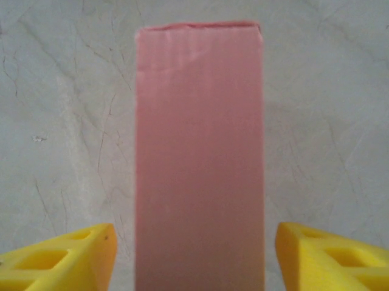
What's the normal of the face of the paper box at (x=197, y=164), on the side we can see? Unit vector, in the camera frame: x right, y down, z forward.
x=-0.05, y=-0.06, z=-1.00
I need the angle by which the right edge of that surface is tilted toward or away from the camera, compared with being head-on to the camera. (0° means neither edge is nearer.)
Toward the camera by 2°
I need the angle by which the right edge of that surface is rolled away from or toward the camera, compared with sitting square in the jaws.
Toward the camera by 3°
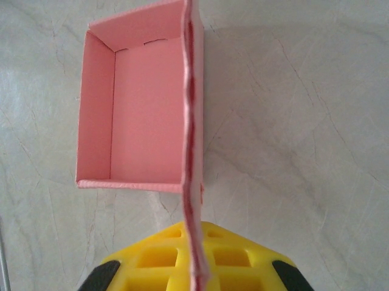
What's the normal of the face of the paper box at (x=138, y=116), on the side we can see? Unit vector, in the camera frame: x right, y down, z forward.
x=-0.30, y=-0.07, z=-0.95
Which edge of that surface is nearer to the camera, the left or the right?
The right edge
